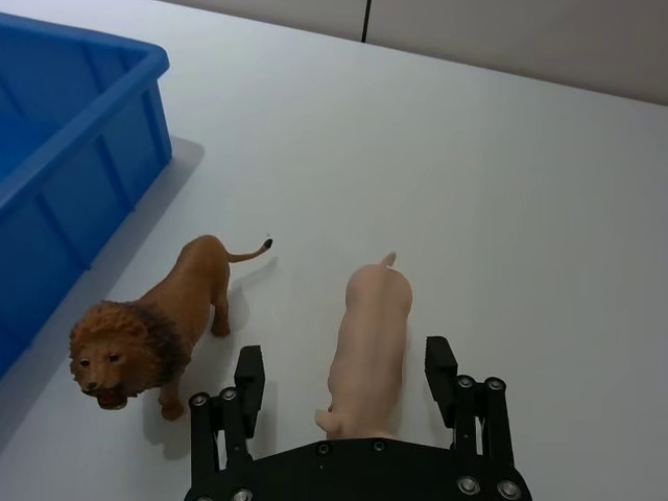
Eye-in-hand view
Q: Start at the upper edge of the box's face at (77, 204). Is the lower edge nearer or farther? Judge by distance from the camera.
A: Farther
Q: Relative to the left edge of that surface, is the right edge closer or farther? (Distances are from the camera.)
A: Farther
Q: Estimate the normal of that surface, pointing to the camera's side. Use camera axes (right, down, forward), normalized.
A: [0.96, 0.26, 0.01]
